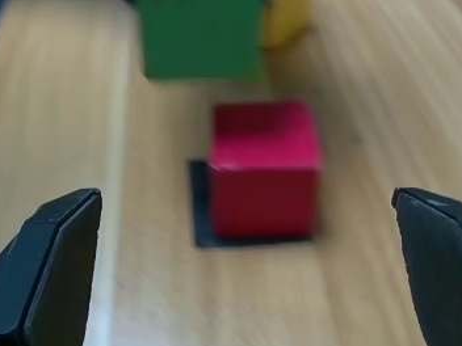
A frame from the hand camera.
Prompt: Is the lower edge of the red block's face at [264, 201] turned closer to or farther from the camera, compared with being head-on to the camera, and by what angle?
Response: 42 degrees farther.

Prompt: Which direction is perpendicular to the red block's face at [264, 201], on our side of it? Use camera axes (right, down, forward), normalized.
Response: x=0.03, y=0.63, z=-0.78

